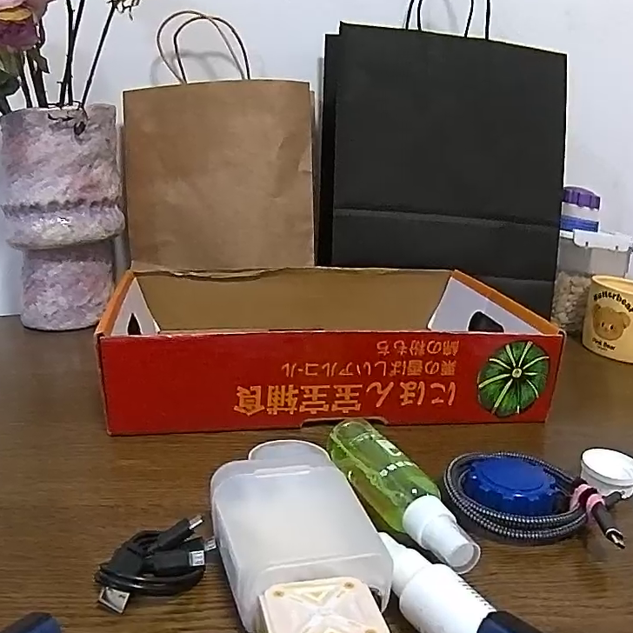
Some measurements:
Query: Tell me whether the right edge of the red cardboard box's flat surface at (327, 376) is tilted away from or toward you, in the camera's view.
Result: away
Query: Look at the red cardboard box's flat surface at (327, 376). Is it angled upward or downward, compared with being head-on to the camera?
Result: down
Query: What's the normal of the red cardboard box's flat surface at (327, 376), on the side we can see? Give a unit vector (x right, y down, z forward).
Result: x=0.18, y=0.31, z=-0.93
